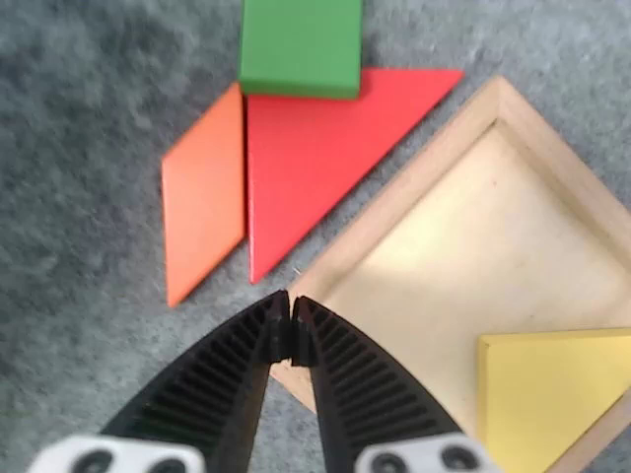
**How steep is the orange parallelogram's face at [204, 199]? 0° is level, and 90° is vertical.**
0 deg.

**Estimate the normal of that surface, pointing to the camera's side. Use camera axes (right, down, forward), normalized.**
x=0.02, y=0.12, z=-0.99

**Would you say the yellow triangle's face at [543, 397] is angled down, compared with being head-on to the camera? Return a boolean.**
True

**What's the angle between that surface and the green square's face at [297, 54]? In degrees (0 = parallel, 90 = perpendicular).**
12 deg.

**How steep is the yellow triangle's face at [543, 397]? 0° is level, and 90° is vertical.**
1 deg.

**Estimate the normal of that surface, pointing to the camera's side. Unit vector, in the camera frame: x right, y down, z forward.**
x=0.03, y=0.14, z=-0.99

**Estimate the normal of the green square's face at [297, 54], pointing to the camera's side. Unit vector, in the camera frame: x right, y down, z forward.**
x=0.11, y=-0.05, z=-0.99

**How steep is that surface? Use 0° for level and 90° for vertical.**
11 deg.

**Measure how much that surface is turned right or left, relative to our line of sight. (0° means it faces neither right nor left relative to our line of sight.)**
Right by 5 deg.

